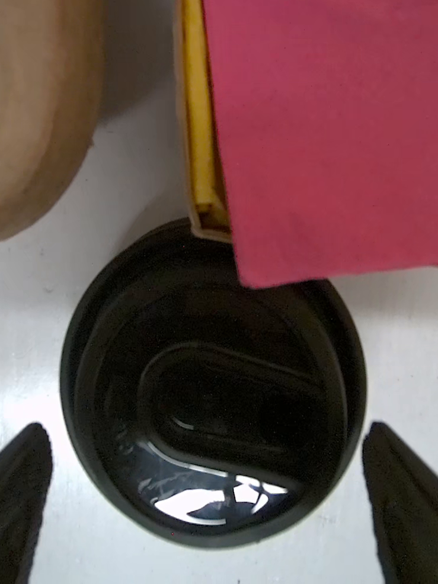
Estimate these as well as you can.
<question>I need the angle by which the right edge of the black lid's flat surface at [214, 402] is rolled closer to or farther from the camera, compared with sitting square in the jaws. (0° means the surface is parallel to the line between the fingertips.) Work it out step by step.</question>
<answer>Normal (right, down, forward): [-0.06, 0.24, -0.97]
Line between the fingertips: [1.00, -0.01, 0.04]
Result: 6 deg closer</answer>
